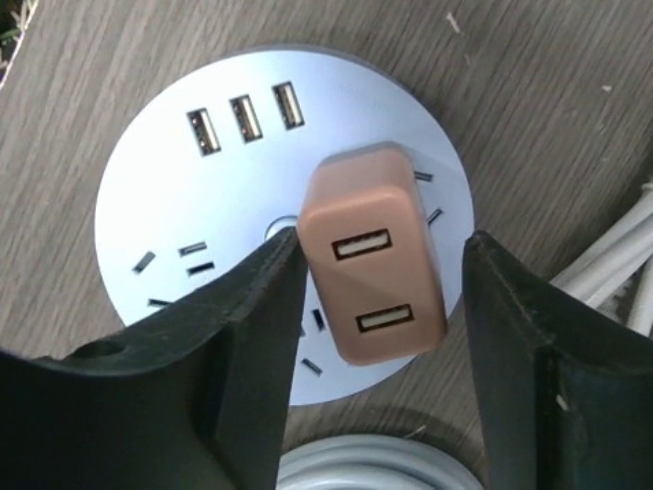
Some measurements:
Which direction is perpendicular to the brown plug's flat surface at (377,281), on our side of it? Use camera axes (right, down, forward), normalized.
(-0.09, 0.35, -0.93)
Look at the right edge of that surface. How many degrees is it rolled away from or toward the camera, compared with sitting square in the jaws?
Away from the camera by 1 degree.
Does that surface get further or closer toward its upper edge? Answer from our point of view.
Closer.
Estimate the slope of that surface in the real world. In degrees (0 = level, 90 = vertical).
6 degrees.
